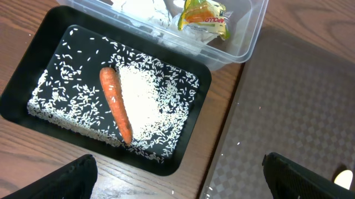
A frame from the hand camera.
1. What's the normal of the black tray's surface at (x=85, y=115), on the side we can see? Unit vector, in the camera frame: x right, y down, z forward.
x=0.13, y=-0.10, z=-0.99
